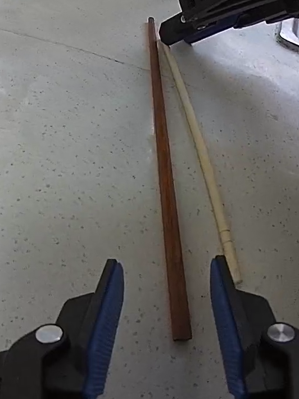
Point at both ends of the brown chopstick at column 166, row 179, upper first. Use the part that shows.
column 150, row 17 and column 182, row 340
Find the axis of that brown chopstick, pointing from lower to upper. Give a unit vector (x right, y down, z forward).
(-0.05, -0.85, 0.53)
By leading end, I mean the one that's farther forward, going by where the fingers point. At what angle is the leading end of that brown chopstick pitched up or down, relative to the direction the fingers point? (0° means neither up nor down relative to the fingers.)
41° up
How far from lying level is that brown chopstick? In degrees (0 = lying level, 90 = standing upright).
0°
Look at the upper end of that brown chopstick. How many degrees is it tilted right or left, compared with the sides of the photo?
6° left
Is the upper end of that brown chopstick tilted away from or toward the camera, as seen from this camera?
away from the camera
